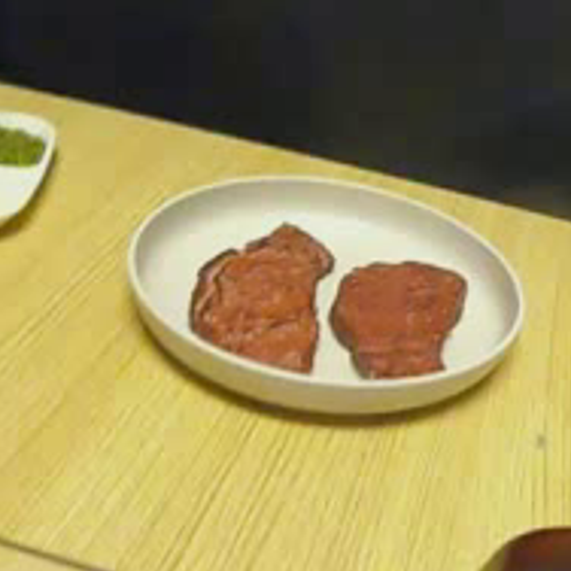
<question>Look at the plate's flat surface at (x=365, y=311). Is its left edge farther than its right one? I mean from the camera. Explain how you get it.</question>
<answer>Normal (right, down, forward): x=0.11, y=-0.85, z=-0.52
Result: no</answer>
